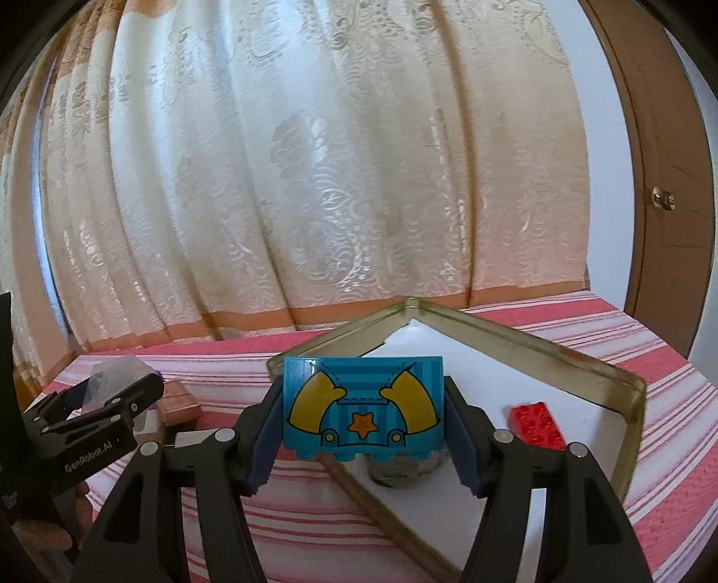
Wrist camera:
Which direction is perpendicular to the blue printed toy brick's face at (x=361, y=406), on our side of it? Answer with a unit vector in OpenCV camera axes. (0.01, -0.37, -0.93)
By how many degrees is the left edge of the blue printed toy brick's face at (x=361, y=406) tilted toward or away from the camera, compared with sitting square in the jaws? Toward by 1°.
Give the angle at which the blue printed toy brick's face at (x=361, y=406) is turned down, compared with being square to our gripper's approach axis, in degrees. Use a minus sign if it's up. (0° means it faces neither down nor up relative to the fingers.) -33
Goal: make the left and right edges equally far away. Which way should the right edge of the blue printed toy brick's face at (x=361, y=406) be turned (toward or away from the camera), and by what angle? Turn it toward the camera by 1°.
